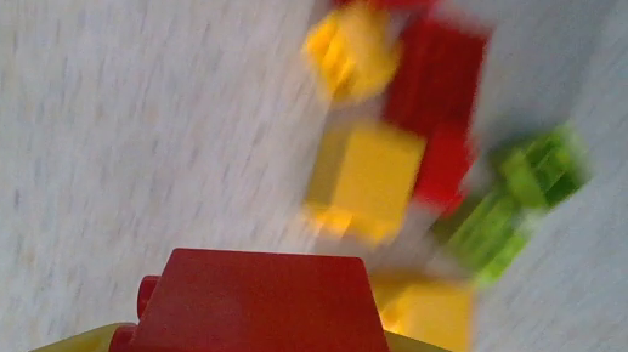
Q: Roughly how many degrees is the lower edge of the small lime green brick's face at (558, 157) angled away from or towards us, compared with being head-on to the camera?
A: 3° towards us
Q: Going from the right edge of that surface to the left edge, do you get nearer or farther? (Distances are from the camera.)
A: Nearer
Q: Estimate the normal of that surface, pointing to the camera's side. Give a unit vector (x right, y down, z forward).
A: (0.27, -0.01, -0.96)
